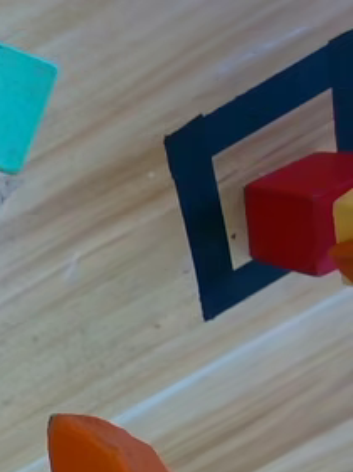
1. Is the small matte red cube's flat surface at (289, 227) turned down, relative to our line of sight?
yes
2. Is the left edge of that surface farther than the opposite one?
yes
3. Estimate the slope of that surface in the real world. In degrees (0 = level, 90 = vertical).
90 degrees
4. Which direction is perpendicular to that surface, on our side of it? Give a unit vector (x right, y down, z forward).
x=-0.78, y=0.34, z=-0.53
